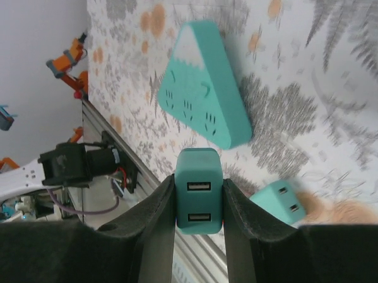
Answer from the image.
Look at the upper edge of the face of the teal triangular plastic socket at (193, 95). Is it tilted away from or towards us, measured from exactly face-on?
Towards
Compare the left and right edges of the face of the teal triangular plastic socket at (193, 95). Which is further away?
Left
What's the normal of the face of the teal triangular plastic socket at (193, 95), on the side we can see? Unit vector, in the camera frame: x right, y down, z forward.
(-0.82, 0.30, -0.49)
